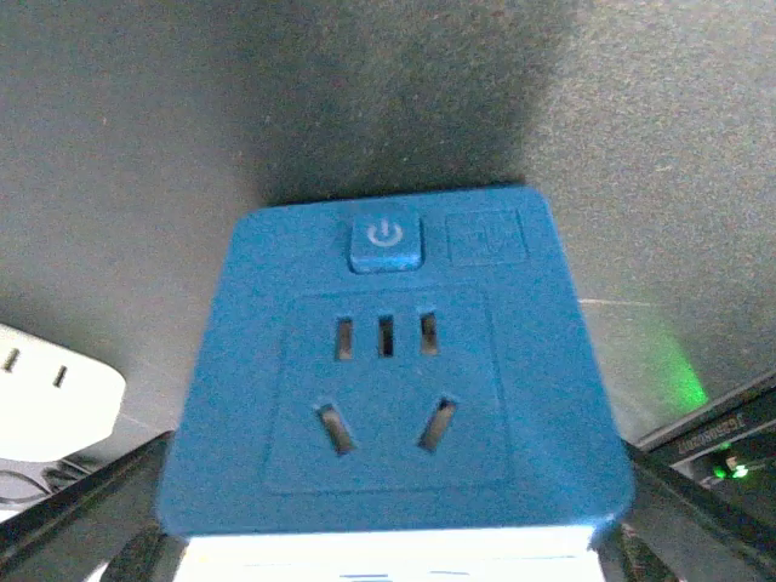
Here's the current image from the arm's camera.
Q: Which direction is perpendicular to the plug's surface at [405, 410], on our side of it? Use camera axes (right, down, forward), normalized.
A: (-0.09, -0.55, -0.83)
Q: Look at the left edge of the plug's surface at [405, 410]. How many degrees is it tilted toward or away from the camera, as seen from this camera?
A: 3° away from the camera
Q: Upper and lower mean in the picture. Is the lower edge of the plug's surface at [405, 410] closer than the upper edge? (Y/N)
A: Y
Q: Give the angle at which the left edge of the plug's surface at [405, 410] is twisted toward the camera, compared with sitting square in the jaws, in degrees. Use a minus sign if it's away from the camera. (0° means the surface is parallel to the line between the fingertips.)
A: -4
